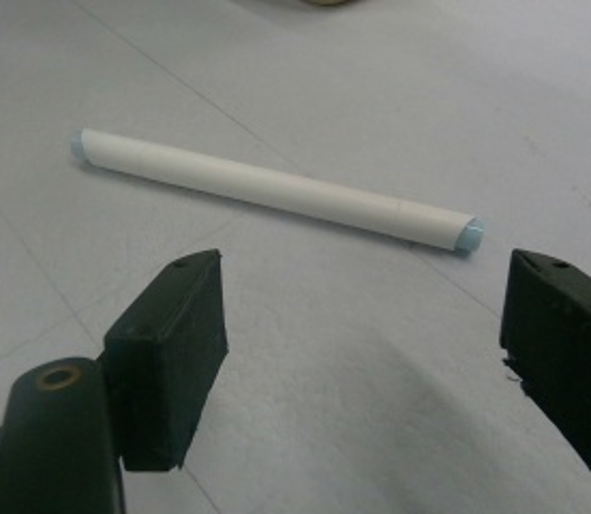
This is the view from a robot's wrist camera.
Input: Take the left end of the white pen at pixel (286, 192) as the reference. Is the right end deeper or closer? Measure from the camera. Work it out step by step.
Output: Ends: right (481, 237); left (73, 142)
Axis, left to right (right, down, forward): (0.95, 0.24, -0.18)
Result: Closer
